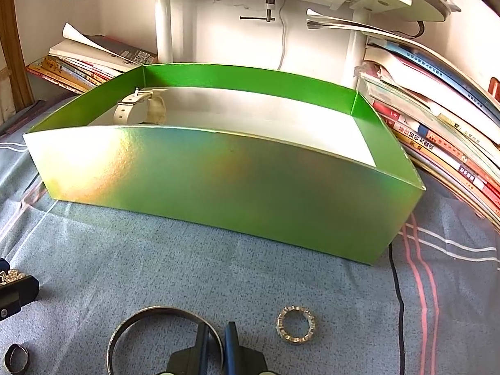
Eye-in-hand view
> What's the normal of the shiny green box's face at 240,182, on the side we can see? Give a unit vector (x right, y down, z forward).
x=-0.17, y=0.60, z=-0.78
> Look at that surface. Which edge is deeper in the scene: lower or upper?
Lower
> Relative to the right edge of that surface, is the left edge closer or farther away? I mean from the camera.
Farther away
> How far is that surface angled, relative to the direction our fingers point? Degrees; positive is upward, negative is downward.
-42
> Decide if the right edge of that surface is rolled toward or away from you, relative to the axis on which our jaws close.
Toward
